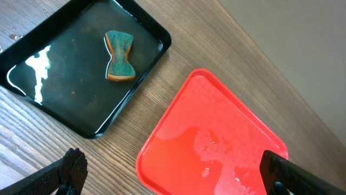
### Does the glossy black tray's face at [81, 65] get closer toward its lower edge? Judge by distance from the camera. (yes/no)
Yes

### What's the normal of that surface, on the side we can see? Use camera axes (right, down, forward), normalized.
[0.43, -0.17, -0.89]

